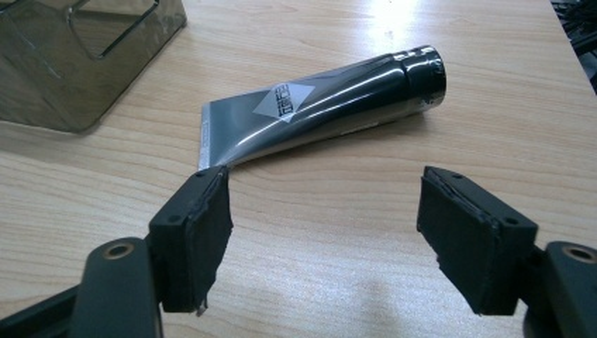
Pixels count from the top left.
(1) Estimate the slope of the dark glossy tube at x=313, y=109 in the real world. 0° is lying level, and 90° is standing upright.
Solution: 11 degrees
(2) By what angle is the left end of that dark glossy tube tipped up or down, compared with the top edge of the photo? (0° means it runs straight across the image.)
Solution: down by 16 degrees
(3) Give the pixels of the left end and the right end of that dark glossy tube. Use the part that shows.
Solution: x=192, y=144 and x=444, y=71
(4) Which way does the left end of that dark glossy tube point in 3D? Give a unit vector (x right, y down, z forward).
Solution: x=-0.96, y=0.26, z=0.08
